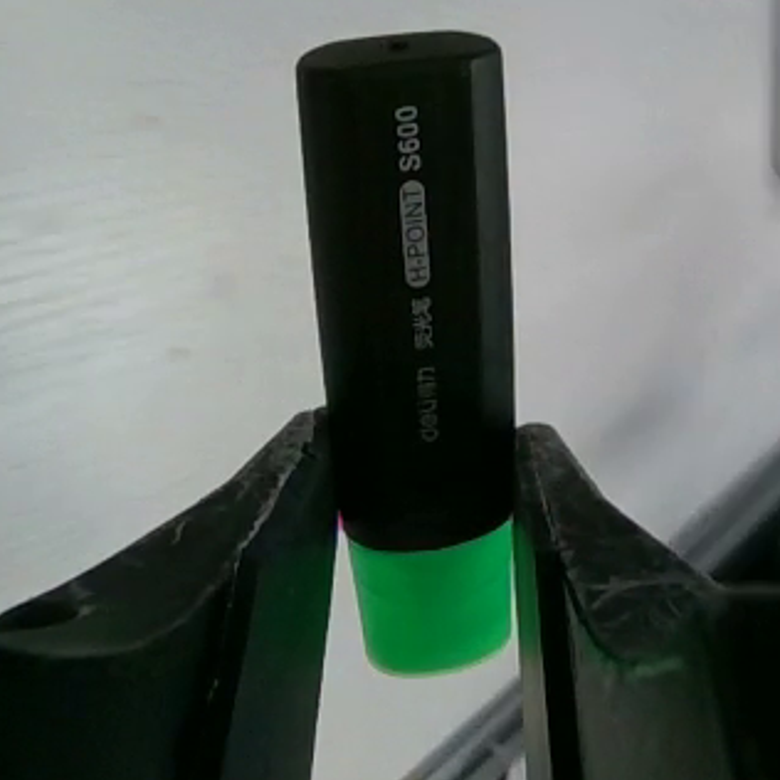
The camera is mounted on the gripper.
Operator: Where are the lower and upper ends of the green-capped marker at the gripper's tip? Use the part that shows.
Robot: (x=431, y=672) and (x=403, y=34)
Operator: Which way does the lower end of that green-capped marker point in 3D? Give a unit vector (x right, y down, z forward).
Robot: x=0.05, y=0.90, z=0.43
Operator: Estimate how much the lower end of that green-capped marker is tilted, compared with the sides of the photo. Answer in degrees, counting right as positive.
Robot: 3
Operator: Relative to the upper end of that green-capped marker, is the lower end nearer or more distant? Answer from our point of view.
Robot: more distant
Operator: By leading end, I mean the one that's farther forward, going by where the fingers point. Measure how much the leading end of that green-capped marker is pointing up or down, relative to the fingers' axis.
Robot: up by 61 degrees
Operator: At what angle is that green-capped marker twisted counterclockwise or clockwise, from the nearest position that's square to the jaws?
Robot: counterclockwise by 1 degree
